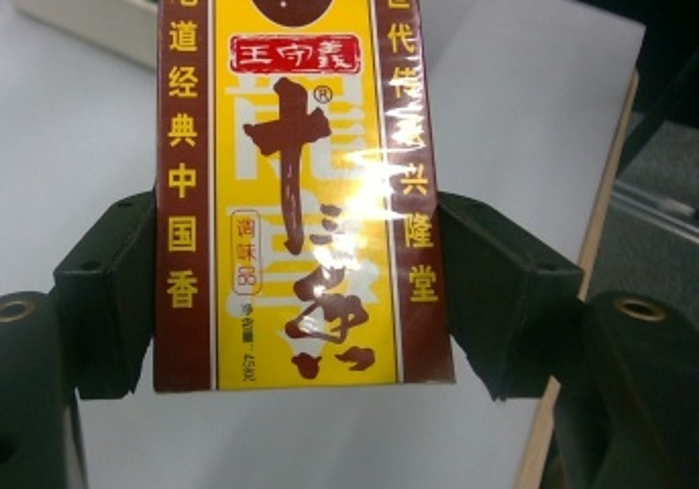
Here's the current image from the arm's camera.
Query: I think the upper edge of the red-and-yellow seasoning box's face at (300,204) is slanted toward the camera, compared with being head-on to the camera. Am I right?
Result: no
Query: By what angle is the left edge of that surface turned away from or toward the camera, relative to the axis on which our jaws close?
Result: 1 degree toward
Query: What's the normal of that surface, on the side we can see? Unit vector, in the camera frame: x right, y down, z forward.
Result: (0.20, -0.18, -0.96)
